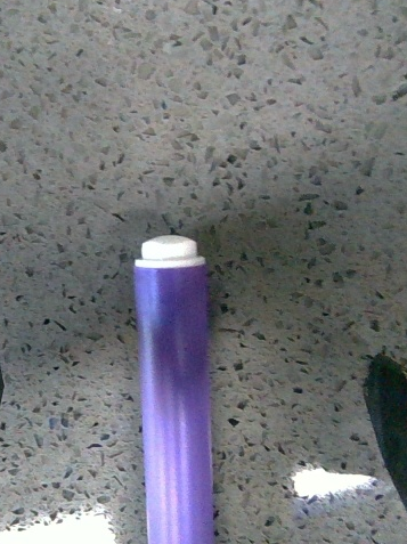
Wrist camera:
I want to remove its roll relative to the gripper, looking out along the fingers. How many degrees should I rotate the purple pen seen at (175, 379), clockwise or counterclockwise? Turn it clockwise by 4 deg.
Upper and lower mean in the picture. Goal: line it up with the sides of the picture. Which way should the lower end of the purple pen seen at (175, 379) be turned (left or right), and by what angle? Turn it left by 2 deg.
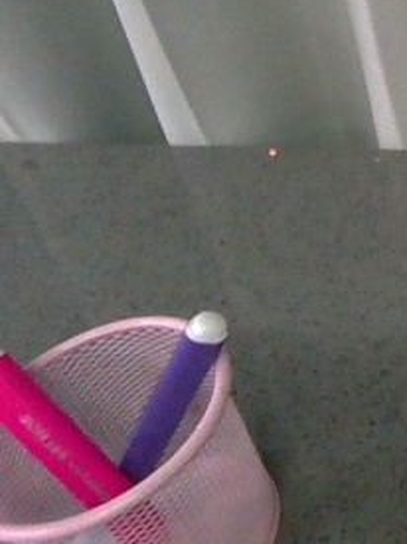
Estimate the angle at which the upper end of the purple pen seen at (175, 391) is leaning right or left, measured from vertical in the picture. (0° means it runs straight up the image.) Right by 28 deg.
